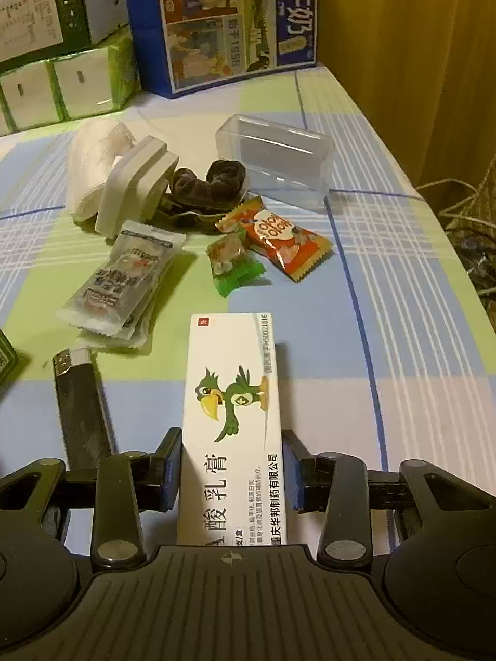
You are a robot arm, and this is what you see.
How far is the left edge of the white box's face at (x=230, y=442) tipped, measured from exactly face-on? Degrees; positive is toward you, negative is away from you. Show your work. Normal (right, down, forward): (0.00, -0.59, -0.81)
Result: -2
